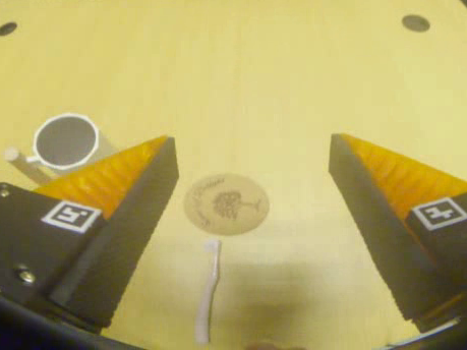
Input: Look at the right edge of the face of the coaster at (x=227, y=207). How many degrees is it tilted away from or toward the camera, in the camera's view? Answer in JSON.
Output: {"direction": "toward", "degrees": 8}
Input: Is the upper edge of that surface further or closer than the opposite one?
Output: Further.
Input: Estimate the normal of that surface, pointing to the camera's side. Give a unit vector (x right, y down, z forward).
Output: x=-0.11, y=-0.39, z=-0.91
